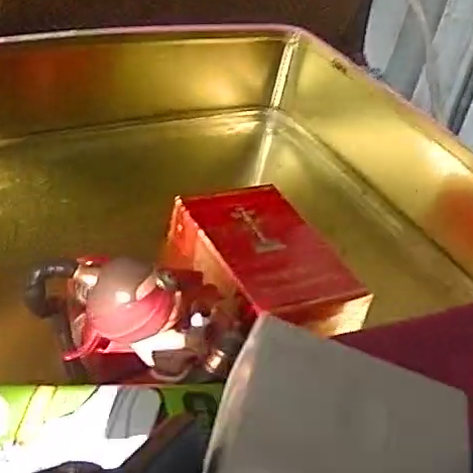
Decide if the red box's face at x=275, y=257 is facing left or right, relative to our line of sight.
Right.
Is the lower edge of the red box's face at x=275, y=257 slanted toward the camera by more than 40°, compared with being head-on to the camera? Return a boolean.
True
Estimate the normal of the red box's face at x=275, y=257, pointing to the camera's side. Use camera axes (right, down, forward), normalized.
x=0.19, y=-0.79, z=-0.58
